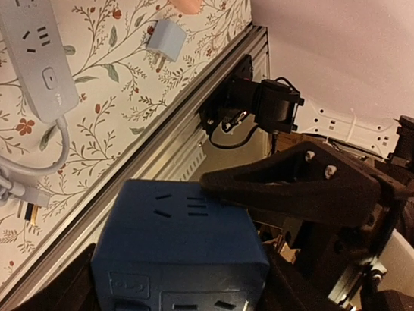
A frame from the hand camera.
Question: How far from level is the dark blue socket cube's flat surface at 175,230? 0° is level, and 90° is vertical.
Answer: 85°

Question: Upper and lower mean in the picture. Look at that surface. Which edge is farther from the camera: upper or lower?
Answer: upper

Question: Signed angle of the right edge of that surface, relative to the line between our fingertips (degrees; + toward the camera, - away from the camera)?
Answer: -2

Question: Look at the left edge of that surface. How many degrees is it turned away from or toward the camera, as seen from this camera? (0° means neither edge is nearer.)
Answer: toward by 3°

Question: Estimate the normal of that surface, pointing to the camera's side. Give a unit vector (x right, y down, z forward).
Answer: x=0.07, y=-0.93, z=-0.37

